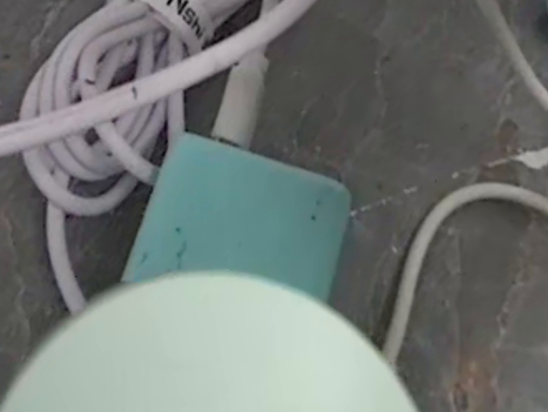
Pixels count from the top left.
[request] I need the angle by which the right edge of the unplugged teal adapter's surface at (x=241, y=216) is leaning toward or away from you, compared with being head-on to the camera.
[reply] toward by 4°
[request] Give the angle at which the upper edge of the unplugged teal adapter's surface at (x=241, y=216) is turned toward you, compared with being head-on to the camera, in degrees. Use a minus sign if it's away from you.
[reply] -20
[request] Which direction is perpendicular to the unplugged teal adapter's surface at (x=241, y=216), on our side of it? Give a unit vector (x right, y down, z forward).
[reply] (-0.05, -0.36, -0.93)
